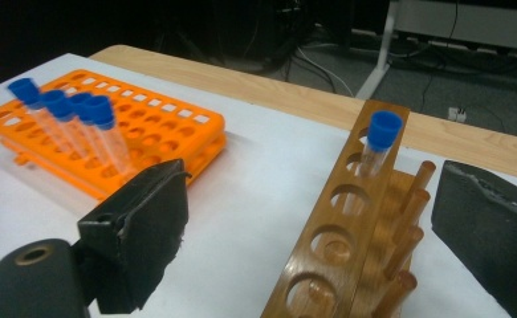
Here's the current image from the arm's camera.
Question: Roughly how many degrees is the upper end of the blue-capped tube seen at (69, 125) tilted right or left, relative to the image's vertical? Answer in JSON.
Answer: {"direction": "left", "degrees": 28}

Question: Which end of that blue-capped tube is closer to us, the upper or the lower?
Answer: Upper

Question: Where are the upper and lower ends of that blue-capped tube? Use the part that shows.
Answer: (50, 90) and (85, 156)

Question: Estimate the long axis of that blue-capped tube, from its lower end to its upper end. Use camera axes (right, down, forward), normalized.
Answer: (0.11, -0.64, -0.76)

